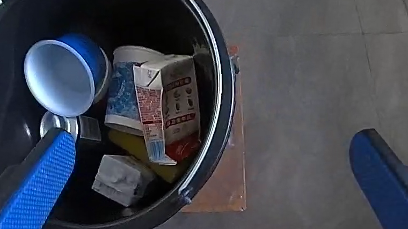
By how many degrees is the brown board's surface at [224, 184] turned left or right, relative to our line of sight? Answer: right by 3°
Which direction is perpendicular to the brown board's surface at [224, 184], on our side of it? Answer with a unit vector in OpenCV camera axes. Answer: x=0.00, y=-0.18, z=-0.98
